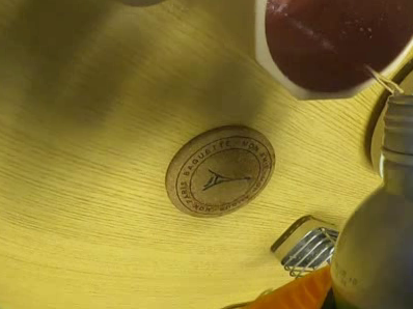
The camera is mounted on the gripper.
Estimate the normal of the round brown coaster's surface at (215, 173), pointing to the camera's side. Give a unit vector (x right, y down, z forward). (0.36, 0.56, -0.75)
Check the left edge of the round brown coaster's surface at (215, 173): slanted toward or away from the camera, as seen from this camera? Toward the camera.
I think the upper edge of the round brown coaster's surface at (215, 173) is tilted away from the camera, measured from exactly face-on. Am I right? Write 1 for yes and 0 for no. 0
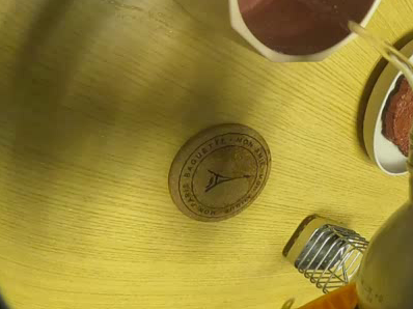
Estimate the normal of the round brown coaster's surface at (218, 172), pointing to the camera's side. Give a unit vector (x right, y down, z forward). (0.41, 0.43, -0.81)
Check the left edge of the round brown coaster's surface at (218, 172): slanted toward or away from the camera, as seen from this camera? Toward the camera.
